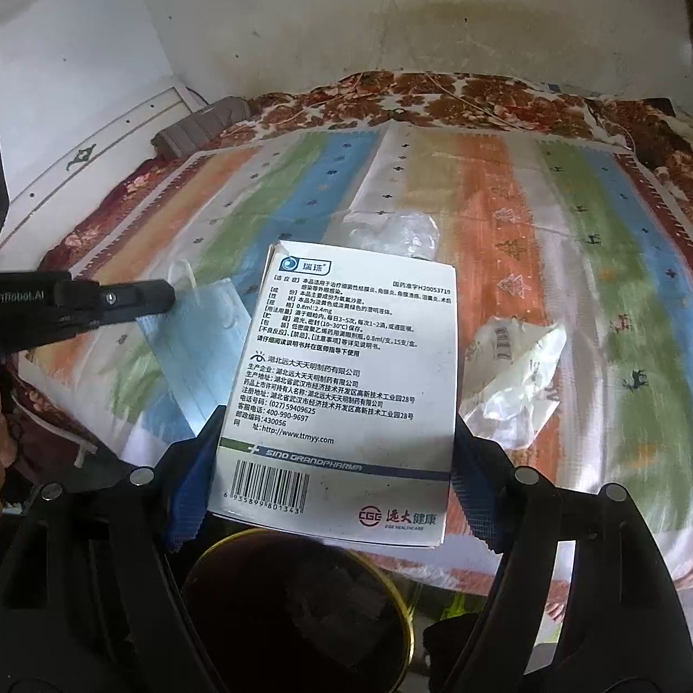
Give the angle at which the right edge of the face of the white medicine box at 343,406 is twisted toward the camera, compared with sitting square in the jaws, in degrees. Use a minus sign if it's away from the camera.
0

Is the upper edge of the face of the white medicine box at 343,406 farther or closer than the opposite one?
farther

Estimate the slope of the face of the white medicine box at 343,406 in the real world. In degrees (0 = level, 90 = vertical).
19°

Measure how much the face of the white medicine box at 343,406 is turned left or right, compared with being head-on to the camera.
2° right

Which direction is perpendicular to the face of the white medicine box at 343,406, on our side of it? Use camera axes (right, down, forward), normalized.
(0.04, -0.36, -0.93)

